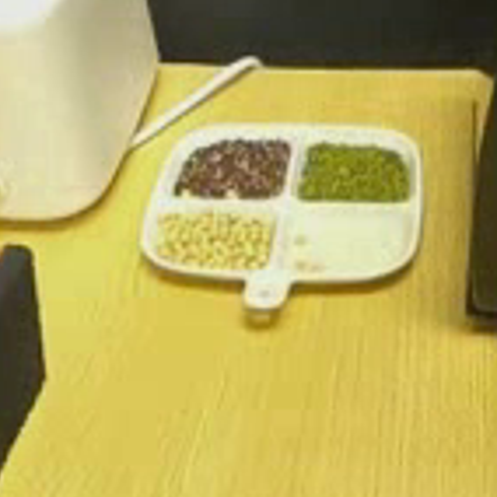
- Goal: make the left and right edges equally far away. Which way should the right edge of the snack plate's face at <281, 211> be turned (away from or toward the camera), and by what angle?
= turn it 4° away from the camera
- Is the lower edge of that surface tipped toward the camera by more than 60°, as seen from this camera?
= no
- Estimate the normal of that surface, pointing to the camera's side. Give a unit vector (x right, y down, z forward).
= [-0.07, -0.69, -0.72]
